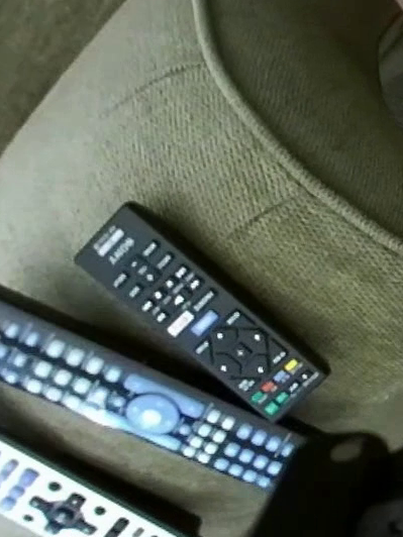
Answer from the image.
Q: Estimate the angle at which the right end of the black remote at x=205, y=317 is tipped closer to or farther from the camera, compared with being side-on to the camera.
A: 5 degrees closer
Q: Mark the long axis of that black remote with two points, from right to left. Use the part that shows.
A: x=302, y=400 and x=98, y=225
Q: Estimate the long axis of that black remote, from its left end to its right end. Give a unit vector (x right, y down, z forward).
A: x=0.70, y=0.70, z=-0.13
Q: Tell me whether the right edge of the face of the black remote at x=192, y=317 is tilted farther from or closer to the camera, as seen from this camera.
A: closer
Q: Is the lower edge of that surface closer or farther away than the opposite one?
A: farther away
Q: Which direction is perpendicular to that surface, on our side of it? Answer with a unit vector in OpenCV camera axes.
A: x=-0.40, y=0.23, z=-0.89
